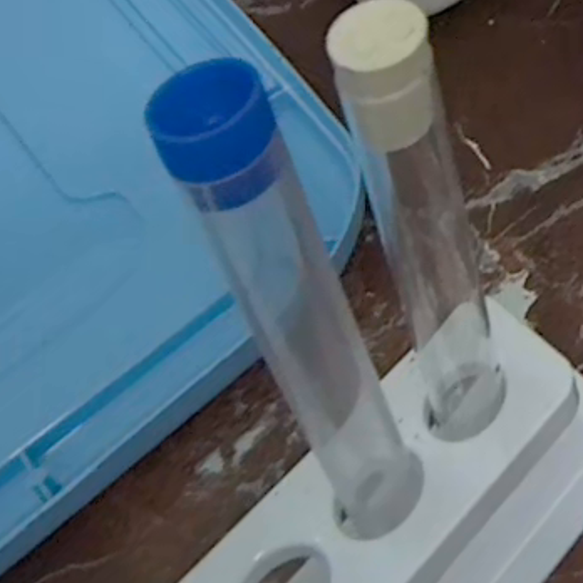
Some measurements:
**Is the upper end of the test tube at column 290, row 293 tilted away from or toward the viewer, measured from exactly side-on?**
toward the viewer

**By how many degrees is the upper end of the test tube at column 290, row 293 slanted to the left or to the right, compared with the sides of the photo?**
to the left by 23°

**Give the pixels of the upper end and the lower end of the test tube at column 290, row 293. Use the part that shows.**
column 194, row 64 and column 390, row 530

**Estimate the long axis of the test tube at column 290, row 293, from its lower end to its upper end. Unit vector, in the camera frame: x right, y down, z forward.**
(-0.28, -0.58, -0.76)

